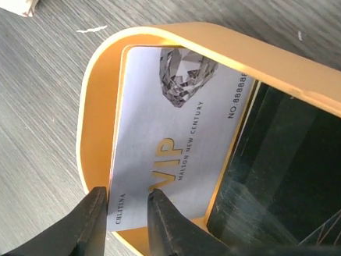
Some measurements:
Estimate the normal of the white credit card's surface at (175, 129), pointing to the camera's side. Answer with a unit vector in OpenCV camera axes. (0.53, 0.47, -0.70)
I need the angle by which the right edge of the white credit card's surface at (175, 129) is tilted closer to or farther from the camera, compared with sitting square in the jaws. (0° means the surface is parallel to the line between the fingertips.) Farther from the camera by 27°.
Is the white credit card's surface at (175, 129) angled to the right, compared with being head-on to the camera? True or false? True.
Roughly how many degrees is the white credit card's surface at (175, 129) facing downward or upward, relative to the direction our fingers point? Upward by 14°.
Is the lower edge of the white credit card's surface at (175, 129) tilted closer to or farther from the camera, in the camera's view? Farther from the camera.
